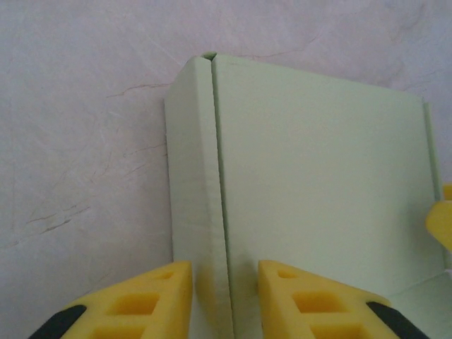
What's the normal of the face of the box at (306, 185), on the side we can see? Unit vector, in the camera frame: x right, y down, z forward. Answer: x=0.51, y=-0.08, z=-0.85
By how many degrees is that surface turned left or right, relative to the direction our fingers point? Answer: right by 34°
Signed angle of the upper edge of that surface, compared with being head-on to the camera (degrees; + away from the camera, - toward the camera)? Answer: 3
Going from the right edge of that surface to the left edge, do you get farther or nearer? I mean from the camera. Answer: nearer
